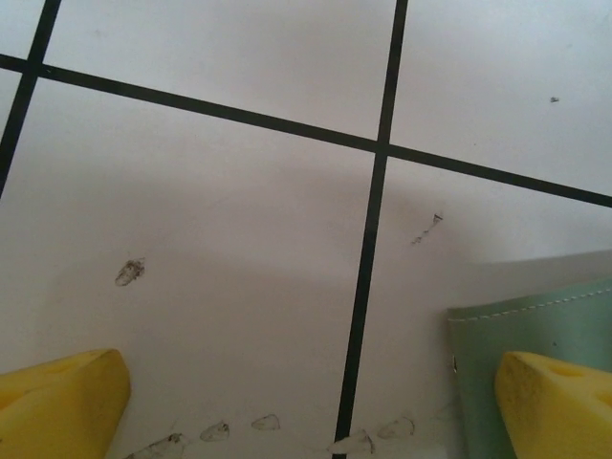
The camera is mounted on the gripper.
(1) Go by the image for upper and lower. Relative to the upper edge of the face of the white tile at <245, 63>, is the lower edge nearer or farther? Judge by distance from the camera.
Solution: nearer
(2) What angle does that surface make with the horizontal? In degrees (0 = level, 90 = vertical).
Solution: 0 deg
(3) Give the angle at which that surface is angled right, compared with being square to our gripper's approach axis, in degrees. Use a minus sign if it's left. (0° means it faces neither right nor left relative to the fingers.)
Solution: 12
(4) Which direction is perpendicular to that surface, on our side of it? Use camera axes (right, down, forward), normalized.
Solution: [0.17, -0.14, -0.97]
